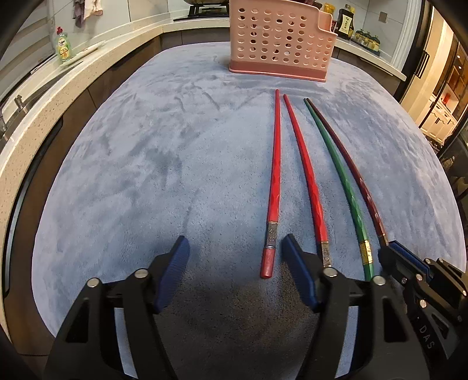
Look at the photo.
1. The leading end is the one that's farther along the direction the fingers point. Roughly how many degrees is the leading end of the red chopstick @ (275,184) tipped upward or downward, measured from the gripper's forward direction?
Upward by 44 degrees.
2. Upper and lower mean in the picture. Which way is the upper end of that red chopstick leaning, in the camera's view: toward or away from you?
Away from me.
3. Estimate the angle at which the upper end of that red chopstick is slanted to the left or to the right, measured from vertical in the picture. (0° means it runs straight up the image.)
To the right by 3 degrees.
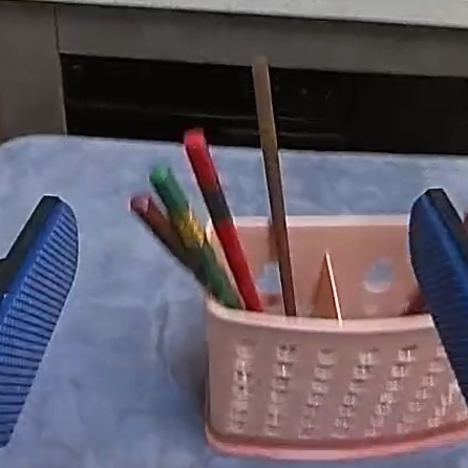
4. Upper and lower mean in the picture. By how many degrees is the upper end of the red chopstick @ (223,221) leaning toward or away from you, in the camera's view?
Toward me by 46 degrees.
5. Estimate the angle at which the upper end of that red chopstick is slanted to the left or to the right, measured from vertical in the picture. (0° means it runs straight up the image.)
To the left by 20 degrees.
